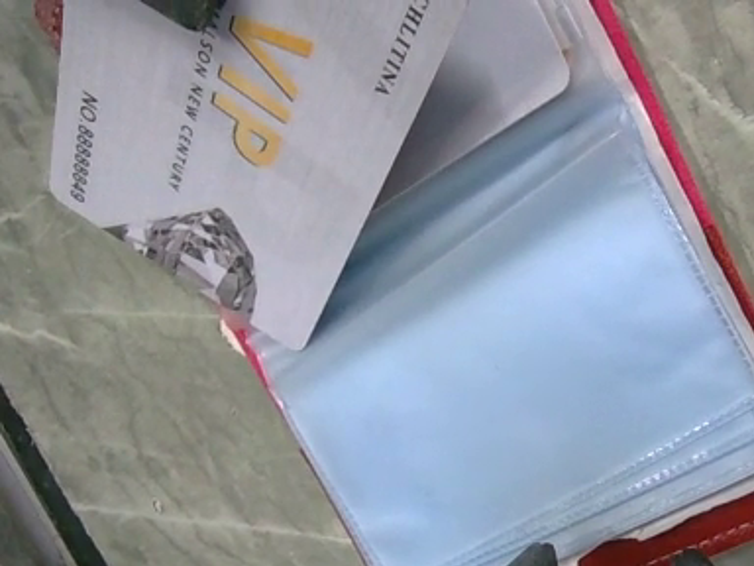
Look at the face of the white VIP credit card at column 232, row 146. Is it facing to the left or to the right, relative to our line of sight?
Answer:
To the left.
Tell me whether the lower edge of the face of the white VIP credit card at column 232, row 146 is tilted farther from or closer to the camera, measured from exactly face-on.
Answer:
Farther from the camera.
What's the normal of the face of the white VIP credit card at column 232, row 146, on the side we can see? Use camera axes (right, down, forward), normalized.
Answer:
[-0.44, 0.47, -0.76]
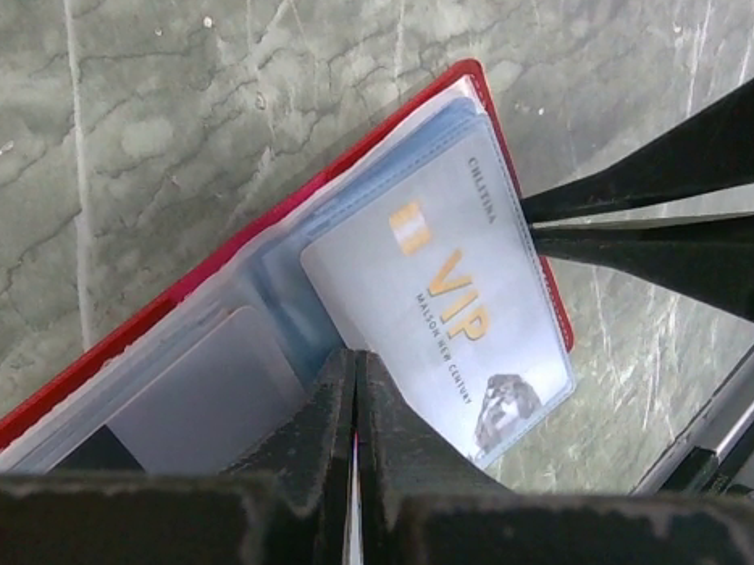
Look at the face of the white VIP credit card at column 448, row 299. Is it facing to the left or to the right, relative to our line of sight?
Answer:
To the right.
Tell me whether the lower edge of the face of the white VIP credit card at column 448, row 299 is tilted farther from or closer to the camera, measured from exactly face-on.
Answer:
Farther from the camera.
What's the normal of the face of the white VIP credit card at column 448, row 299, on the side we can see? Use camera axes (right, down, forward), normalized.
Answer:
[0.53, 0.24, -0.81]
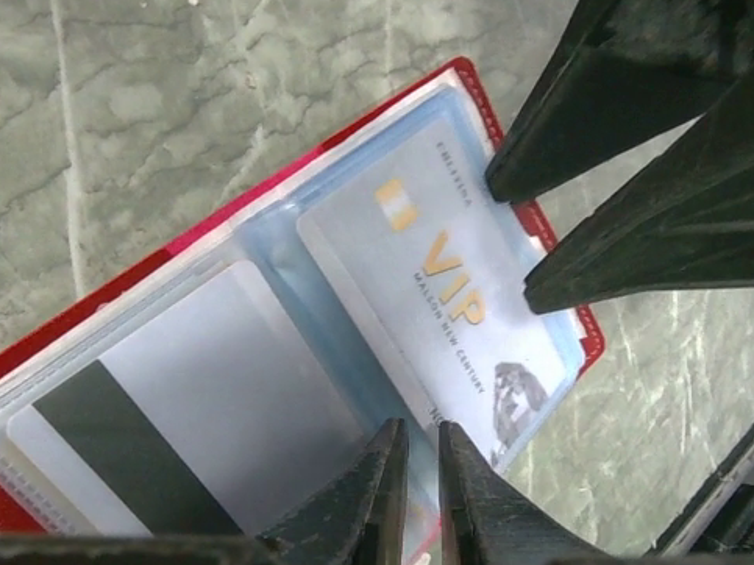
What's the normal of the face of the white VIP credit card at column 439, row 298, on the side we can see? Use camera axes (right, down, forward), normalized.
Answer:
[0.55, -0.04, -0.84]
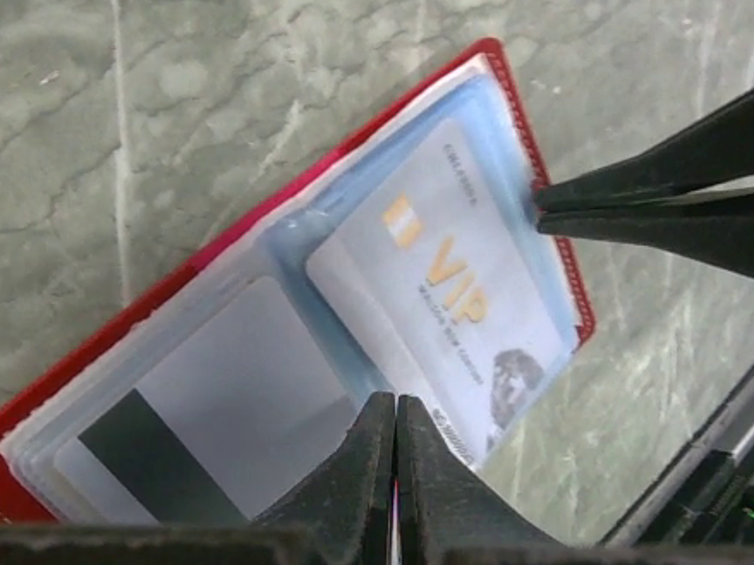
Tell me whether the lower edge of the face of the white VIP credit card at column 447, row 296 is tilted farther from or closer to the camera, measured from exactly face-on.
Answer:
Farther from the camera.
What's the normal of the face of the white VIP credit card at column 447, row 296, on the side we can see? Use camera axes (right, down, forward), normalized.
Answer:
[0.62, 0.14, -0.77]
